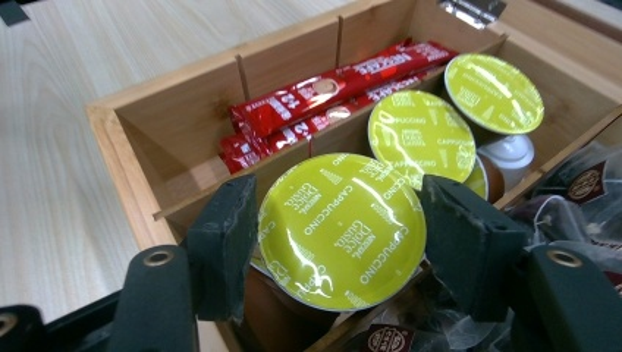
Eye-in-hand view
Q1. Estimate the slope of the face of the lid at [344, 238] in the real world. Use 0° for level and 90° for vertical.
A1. 11°.

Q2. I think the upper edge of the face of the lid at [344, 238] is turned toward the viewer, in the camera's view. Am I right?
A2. No.

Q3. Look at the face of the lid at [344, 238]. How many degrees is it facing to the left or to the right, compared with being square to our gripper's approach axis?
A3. 7° to the left.

